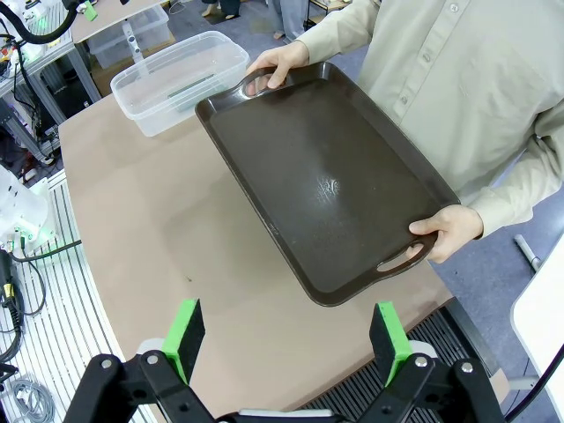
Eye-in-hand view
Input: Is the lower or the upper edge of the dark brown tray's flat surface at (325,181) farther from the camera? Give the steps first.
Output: Normal (right, down, forward): x=0.06, y=-0.47, z=-0.88
Result: upper
